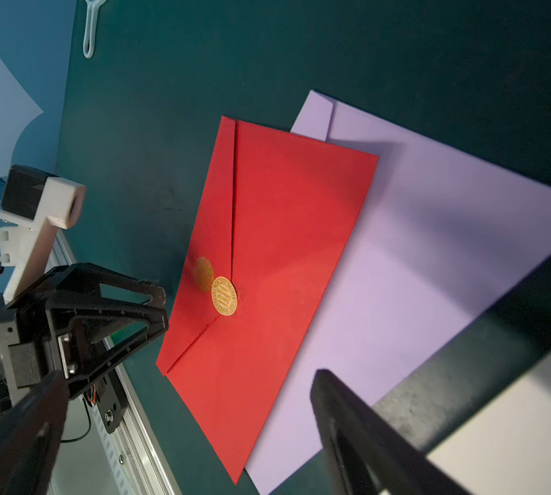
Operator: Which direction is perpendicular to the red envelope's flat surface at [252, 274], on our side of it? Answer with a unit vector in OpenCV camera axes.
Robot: [-0.52, 0.09, -0.85]
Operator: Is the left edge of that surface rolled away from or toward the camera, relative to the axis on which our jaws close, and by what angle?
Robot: 49 degrees away from the camera
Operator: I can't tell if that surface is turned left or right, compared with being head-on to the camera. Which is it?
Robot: left
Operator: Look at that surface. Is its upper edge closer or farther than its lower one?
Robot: closer
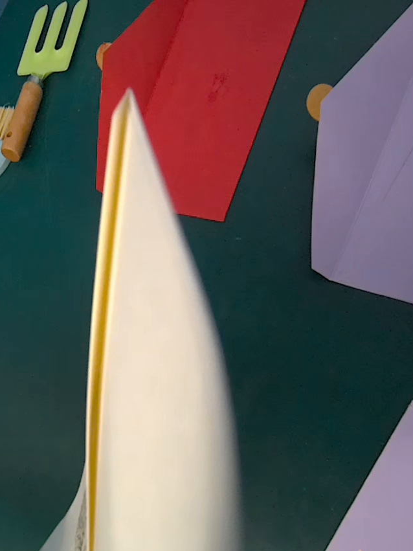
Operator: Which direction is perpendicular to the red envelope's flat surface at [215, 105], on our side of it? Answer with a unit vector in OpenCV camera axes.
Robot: [-0.16, -0.37, -0.92]
